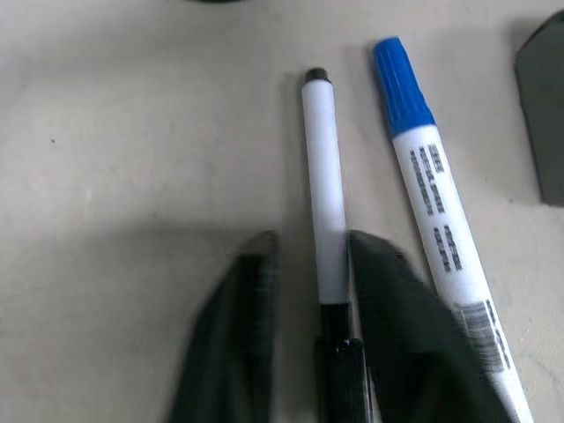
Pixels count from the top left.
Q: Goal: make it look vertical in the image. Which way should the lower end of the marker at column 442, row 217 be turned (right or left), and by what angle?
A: Turn it left by 19°.
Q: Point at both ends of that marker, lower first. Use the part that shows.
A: column 513, row 422 and column 380, row 42
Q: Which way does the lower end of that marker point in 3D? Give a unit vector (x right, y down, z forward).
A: x=0.26, y=0.95, z=-0.17
